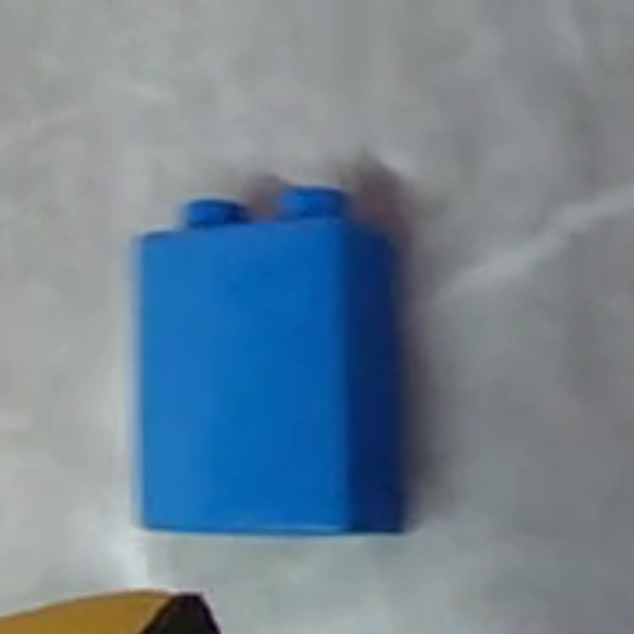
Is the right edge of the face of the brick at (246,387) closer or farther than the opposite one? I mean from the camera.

closer

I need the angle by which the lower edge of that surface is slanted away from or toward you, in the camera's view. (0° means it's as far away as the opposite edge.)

toward me by 5 degrees

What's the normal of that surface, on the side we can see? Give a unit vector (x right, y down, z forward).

(-0.52, -0.12, -0.85)

